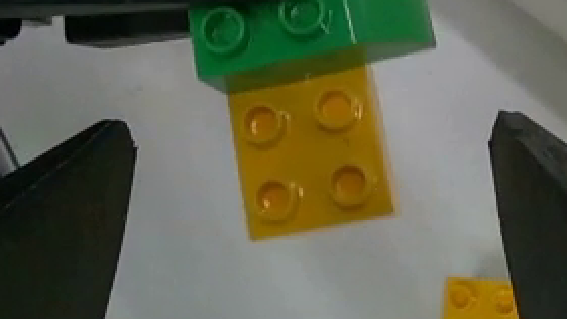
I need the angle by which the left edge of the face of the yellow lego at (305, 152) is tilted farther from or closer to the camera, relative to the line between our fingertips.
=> farther by 9°
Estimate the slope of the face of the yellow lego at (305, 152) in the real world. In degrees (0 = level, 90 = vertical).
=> 26°
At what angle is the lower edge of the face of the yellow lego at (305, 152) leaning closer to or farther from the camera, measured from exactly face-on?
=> farther by 4°
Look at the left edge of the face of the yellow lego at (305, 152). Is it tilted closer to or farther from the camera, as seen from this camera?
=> farther
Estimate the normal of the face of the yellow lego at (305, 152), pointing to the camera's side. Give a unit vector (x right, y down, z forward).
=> (-0.23, 0.07, -0.97)
